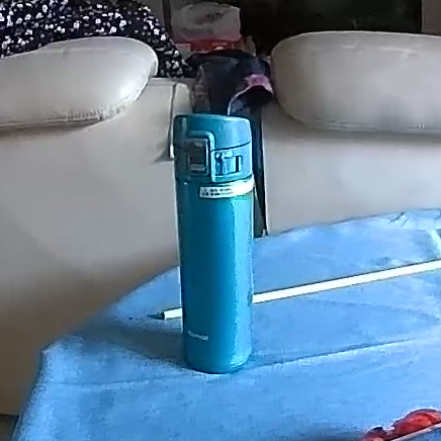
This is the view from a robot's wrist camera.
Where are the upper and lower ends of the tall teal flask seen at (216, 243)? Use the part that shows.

(213, 113) and (215, 372)

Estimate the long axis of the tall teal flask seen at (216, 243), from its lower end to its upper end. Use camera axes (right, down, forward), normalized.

[0.00, -0.92, -0.38]

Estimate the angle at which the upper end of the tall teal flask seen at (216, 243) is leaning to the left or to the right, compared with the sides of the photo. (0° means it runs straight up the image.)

0 degrees

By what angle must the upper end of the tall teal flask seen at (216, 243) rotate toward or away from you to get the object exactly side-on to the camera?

turn it away from me by 26 degrees

